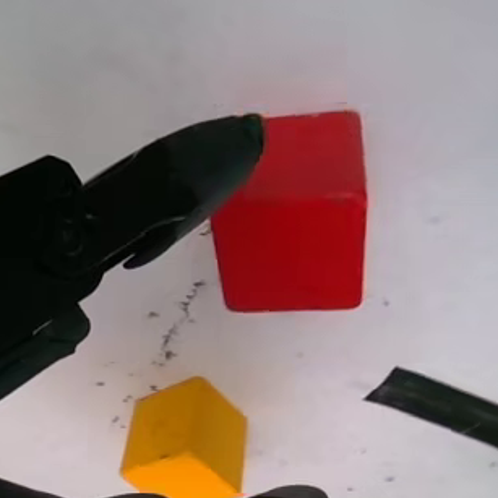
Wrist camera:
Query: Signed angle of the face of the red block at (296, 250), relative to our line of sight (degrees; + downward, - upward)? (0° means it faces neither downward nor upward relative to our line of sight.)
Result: 37
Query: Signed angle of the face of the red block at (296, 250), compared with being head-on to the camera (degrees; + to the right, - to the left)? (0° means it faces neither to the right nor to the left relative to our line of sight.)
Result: -2
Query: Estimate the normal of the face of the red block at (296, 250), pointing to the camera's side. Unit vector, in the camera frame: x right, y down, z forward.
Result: x=-0.08, y=0.60, z=-0.79
